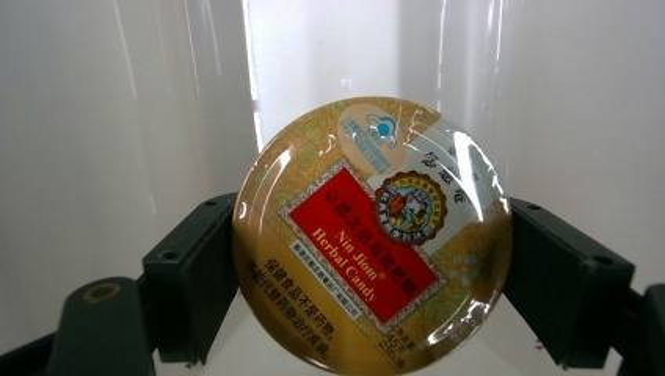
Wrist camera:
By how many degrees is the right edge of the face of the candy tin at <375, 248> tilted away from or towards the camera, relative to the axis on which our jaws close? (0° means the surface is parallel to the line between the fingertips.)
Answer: Towards the camera by 1°.
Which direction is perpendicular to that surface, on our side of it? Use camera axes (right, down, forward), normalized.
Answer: x=-0.01, y=0.07, z=-1.00
